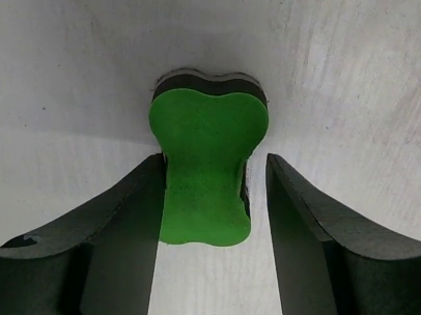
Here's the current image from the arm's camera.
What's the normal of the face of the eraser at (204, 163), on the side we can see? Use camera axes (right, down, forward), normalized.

[-0.01, 0.55, -0.83]

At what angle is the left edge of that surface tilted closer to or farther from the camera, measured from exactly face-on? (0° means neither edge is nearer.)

Farther by 2°

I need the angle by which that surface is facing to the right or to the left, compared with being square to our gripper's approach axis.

Right by 1°

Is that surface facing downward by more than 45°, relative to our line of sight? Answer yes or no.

No

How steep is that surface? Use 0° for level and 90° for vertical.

5°

